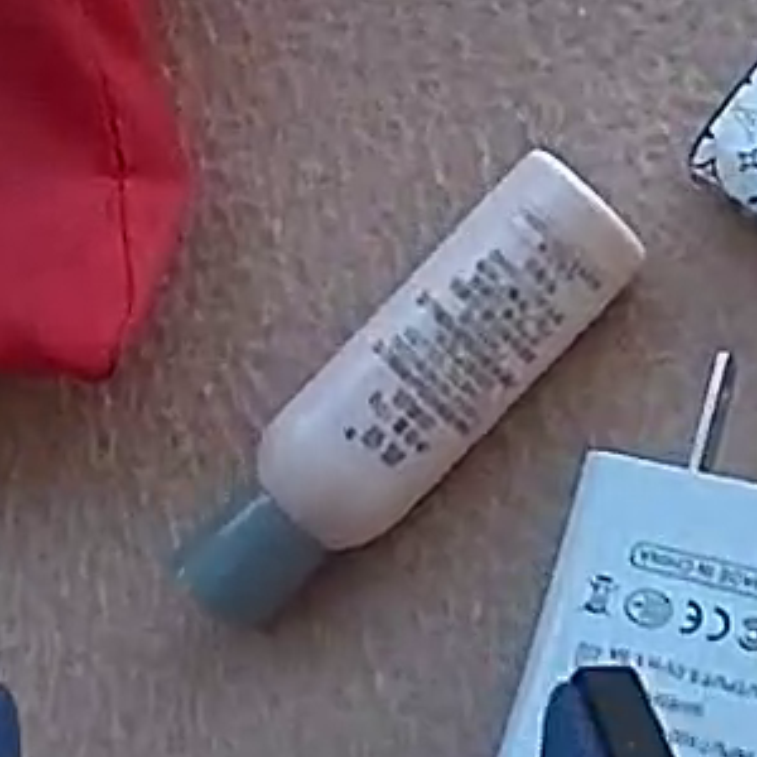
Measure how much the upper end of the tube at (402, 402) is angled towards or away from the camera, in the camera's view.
7 degrees towards the camera

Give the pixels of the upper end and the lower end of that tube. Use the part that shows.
(594, 193) and (207, 608)

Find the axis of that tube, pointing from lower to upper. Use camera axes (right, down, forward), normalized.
x=0.68, y=-0.73, z=-0.11

